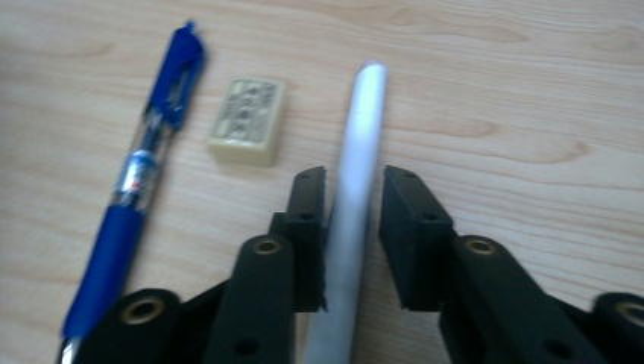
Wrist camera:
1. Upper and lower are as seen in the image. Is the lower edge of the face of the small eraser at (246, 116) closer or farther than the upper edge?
closer
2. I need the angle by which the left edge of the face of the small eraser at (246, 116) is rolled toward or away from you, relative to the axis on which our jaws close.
1 degree away from me
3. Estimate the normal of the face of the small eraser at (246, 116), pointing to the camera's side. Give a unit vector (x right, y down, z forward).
(0.00, -0.45, -0.89)
